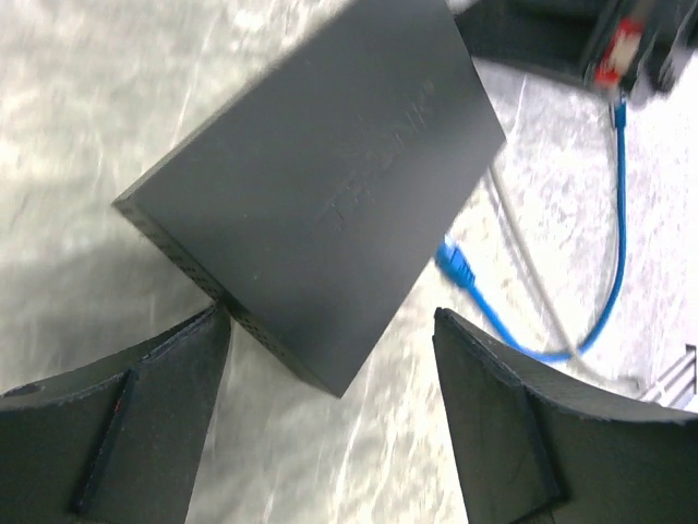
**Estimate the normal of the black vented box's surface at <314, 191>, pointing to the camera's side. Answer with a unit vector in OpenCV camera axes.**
x=0.65, y=0.03, z=-0.76

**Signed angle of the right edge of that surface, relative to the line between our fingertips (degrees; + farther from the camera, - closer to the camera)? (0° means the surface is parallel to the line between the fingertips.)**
41

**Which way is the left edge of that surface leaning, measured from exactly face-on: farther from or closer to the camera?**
closer

